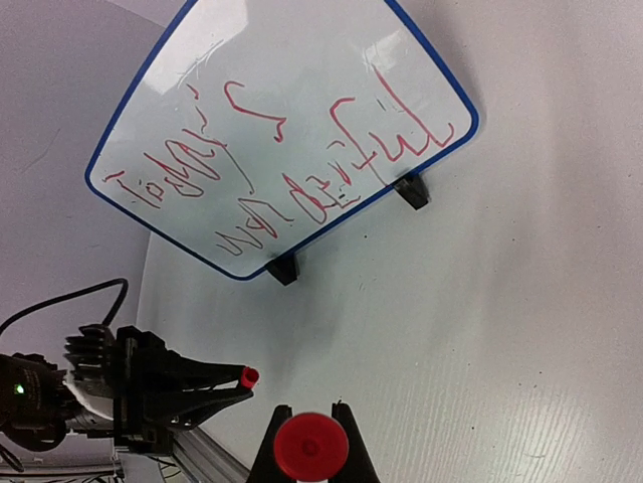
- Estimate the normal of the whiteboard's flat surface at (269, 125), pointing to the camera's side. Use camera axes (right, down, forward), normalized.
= x=-0.03, y=0.74, z=-0.67
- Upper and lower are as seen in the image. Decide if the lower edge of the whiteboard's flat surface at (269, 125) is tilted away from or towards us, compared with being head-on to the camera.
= away
